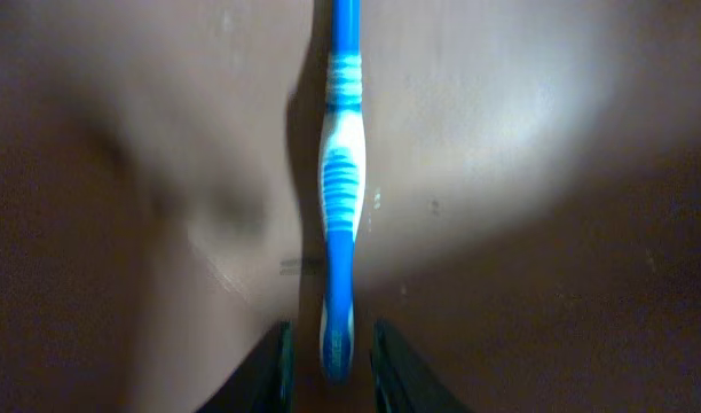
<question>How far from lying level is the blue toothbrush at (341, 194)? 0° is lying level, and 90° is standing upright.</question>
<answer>7°</answer>
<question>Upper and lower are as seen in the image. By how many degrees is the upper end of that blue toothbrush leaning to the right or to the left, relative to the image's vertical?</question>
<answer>Right by 1°</answer>
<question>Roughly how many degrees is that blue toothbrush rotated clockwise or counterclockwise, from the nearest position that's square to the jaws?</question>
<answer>0°</answer>
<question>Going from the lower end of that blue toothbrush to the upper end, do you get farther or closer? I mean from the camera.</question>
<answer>Closer</answer>
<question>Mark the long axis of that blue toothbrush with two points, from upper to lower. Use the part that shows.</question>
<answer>(346, 0) and (336, 381)</answer>
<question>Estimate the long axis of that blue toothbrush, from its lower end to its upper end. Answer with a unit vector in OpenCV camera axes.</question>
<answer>(0.03, -0.92, -0.39)</answer>
